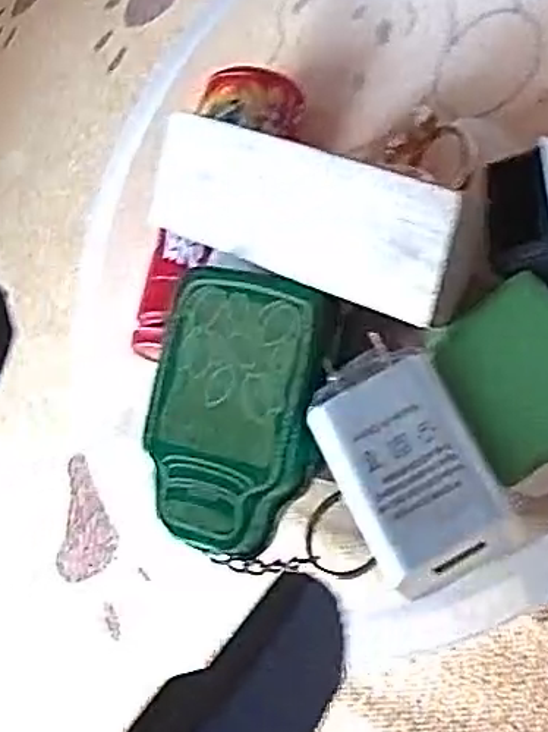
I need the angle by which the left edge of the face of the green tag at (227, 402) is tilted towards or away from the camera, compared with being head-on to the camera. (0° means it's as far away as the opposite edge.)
23 degrees away
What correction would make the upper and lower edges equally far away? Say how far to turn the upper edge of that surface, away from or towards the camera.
turn it 10 degrees towards the camera
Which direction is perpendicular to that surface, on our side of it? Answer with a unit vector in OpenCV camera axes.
(-0.34, -0.20, -0.92)
